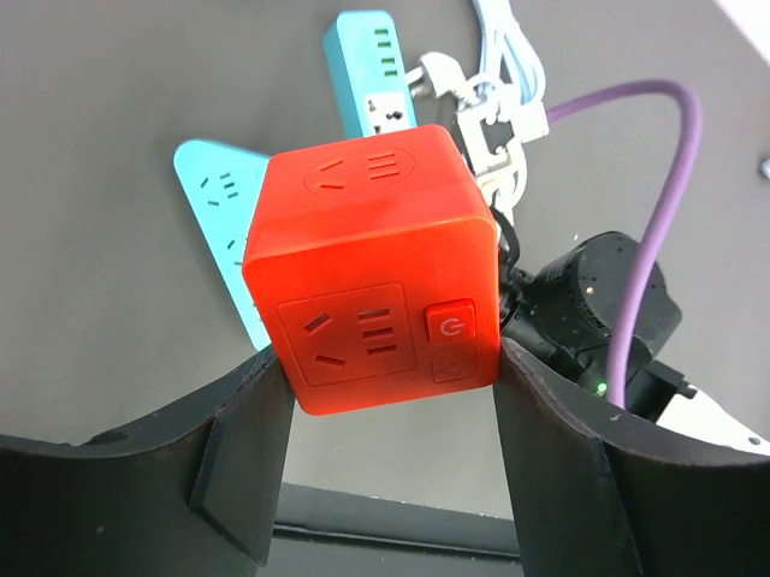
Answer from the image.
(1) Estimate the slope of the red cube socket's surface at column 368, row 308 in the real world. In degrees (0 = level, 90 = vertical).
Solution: 39 degrees
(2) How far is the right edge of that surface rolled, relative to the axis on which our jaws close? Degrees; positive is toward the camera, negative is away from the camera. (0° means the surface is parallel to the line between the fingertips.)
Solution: -6
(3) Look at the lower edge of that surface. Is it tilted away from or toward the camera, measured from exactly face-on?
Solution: Away from the camera
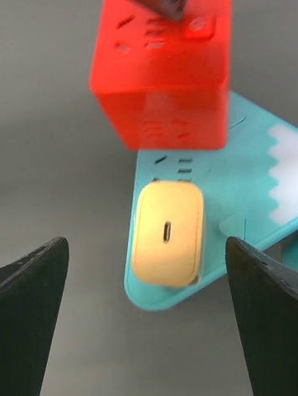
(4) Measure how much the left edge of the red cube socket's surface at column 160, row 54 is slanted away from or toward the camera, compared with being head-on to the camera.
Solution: Away from the camera by 11 degrees
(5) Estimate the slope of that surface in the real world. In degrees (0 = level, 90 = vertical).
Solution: 8 degrees
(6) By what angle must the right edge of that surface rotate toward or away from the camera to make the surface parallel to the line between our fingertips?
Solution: Turn it away from the camera by 11 degrees
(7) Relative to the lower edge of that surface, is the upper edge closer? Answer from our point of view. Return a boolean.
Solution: False
